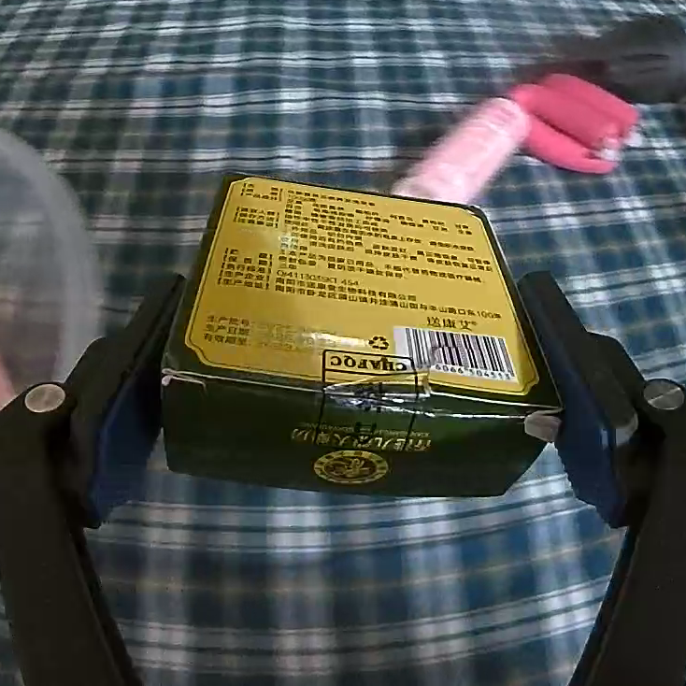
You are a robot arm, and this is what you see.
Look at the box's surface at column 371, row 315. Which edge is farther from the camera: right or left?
The right edge
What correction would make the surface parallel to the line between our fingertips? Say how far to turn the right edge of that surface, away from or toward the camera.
Turn it 8° toward the camera
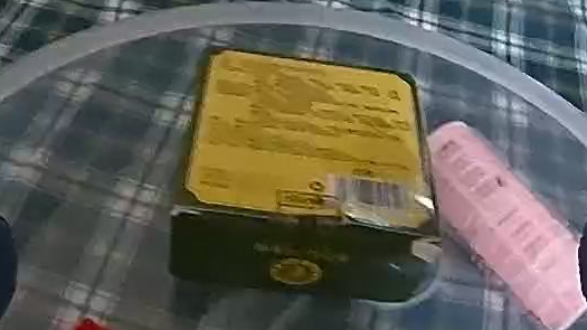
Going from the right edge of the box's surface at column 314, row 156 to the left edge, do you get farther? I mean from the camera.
No
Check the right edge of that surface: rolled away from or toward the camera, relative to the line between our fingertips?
Away from the camera
